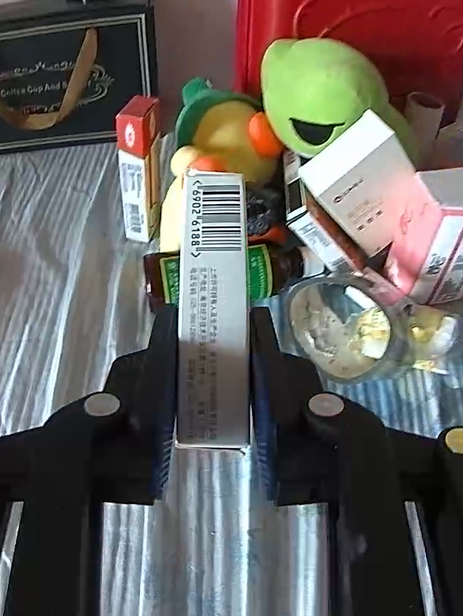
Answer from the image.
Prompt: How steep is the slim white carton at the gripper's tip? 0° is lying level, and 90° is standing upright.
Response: 21 degrees.

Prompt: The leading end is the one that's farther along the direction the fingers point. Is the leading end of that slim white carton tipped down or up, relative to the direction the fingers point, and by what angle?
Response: 45 degrees up.

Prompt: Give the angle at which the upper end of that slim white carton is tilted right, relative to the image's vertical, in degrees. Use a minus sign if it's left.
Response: 1

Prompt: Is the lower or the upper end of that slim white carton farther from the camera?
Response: Upper.

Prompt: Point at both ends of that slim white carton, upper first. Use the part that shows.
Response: <215, 169> and <212, 452>

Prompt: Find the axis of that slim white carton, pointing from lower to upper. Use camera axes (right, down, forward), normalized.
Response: (-0.01, -0.96, 0.28)

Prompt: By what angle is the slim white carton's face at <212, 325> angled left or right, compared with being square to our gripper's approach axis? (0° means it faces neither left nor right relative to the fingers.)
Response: 1 degree right.

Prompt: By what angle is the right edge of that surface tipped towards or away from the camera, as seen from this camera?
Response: 2 degrees away.

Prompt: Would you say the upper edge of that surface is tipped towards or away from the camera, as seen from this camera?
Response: Away.

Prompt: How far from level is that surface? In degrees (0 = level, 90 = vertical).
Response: 21 degrees.

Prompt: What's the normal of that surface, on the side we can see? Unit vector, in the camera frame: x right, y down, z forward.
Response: (0.07, -0.28, -0.96)

